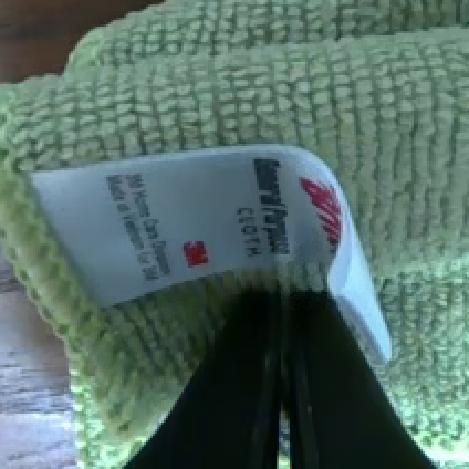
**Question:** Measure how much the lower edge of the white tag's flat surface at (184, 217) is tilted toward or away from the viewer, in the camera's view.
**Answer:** Away from the viewer by 42°

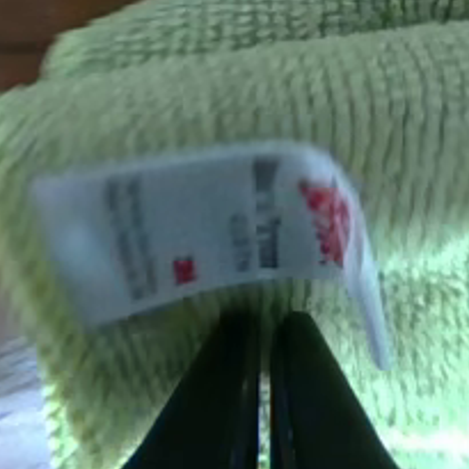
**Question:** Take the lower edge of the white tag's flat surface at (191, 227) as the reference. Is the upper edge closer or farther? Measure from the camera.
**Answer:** Closer

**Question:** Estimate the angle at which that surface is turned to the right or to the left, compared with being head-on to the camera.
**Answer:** To the right by 1°

